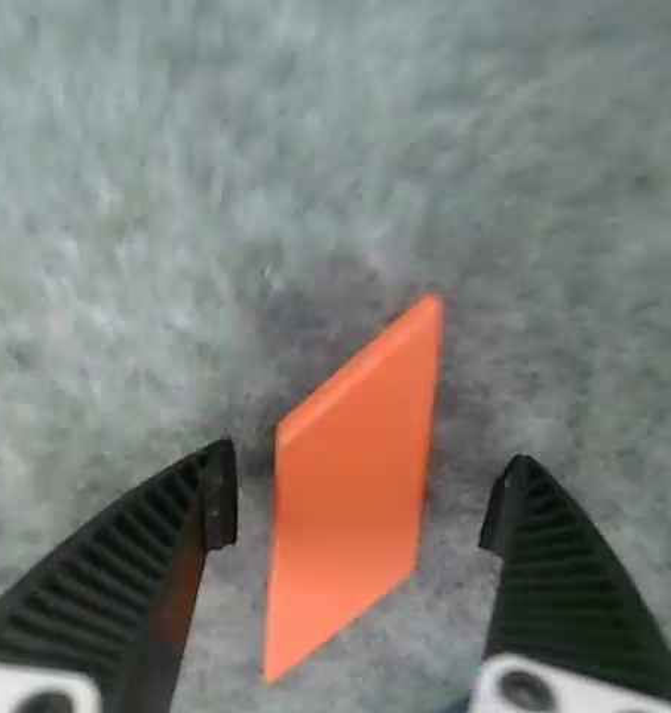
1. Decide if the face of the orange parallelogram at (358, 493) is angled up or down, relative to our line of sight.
down
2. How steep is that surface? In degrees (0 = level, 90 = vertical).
6 degrees
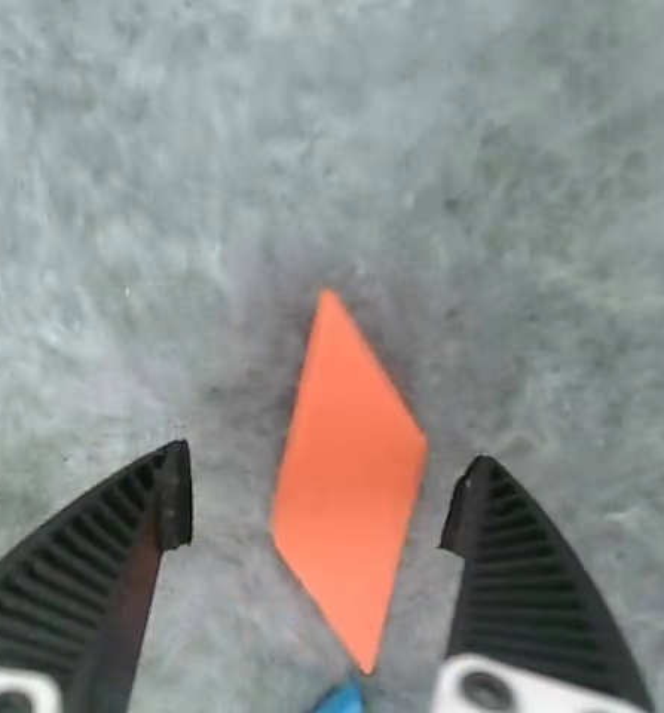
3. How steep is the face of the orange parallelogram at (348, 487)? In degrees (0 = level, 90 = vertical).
4 degrees
